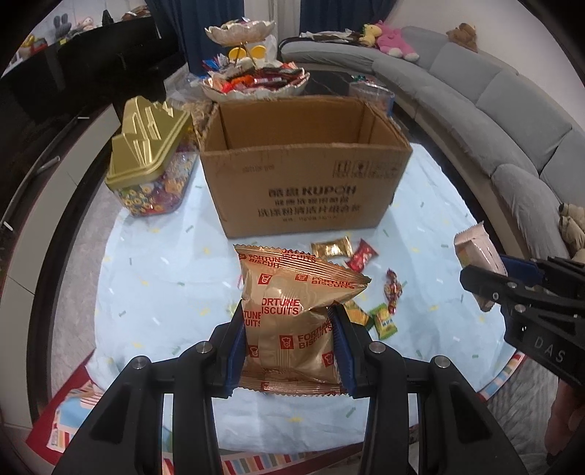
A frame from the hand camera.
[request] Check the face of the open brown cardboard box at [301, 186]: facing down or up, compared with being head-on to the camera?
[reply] down
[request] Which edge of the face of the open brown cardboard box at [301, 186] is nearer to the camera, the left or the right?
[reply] left
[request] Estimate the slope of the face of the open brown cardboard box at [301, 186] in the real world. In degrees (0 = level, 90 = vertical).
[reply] 90 degrees
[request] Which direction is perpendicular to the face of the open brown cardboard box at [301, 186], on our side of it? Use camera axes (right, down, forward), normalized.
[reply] [0.10, 0.83, -0.55]
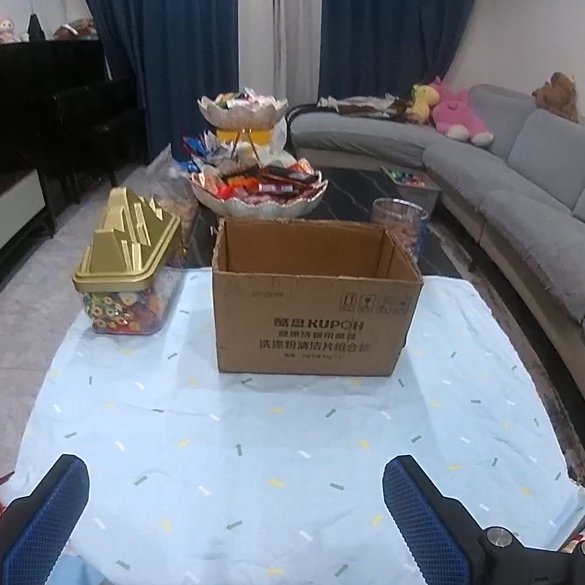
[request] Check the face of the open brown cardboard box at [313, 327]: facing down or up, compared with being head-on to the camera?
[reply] down
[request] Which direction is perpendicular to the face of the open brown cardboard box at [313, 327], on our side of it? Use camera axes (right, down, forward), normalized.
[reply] [0.05, 0.58, -0.81]
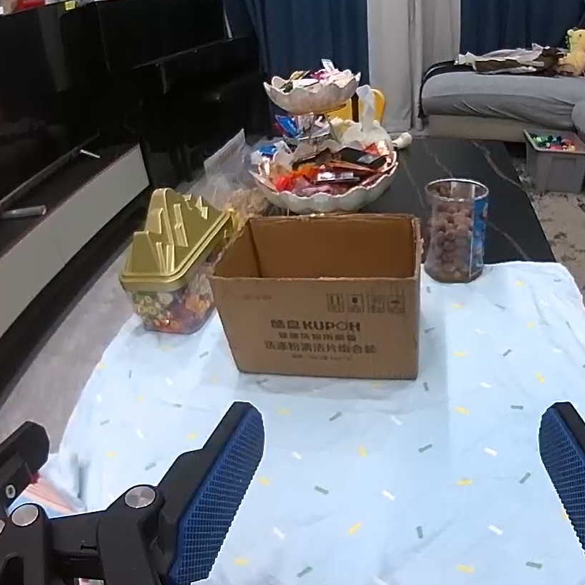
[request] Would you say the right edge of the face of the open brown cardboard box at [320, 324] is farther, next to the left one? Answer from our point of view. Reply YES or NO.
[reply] NO
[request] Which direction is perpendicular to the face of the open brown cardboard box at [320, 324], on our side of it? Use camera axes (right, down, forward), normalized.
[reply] [-0.25, 0.61, -0.76]
